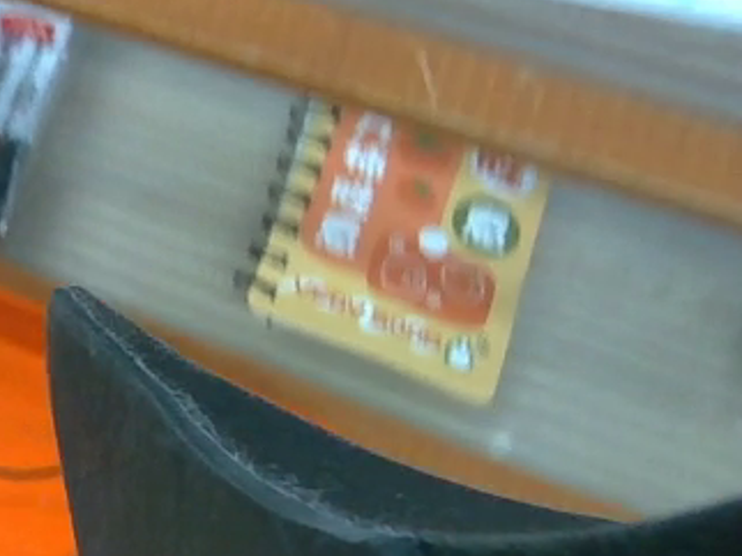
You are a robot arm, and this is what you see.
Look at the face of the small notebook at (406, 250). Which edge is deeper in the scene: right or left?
Right
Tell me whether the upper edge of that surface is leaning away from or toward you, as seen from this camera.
Away
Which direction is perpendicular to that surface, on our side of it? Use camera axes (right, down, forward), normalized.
[0.34, -0.36, -0.87]
